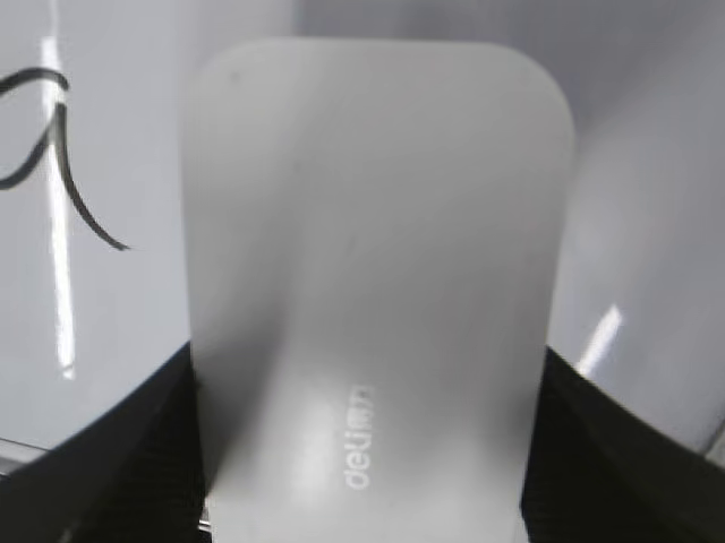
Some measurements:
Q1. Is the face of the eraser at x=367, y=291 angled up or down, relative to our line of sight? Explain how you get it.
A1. Normal (right, down, forward): [-0.05, 0.33, -0.94]
Result: down

